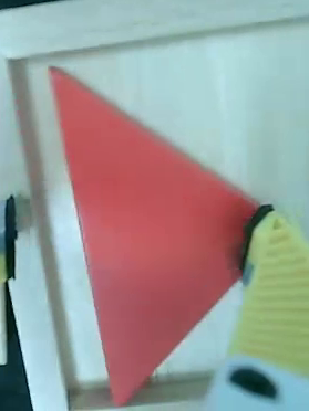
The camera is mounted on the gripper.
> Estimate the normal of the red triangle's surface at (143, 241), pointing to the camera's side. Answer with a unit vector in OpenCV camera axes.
[0.20, 0.42, -0.89]
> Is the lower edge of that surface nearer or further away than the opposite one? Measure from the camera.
further away
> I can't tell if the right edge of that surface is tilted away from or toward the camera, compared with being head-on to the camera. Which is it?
away
